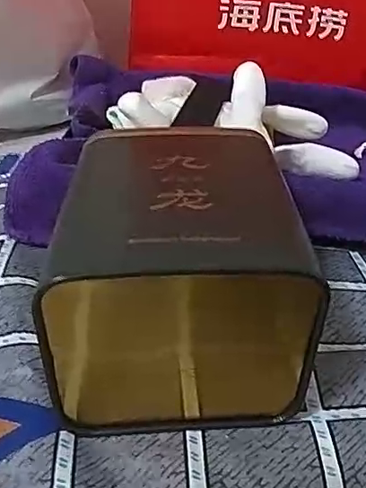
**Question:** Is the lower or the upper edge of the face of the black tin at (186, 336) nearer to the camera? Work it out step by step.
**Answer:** Normal (right, down, forward): [0.04, 0.53, -0.85]
Result: the upper edge

